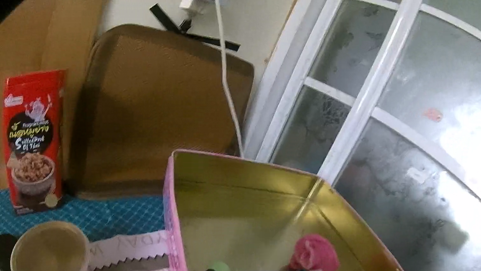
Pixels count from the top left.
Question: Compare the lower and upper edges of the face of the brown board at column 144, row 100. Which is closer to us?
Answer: upper

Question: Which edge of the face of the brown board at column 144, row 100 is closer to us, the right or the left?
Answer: left

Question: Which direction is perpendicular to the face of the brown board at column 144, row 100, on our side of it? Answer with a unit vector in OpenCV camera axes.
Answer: (0.55, 0.32, -0.77)

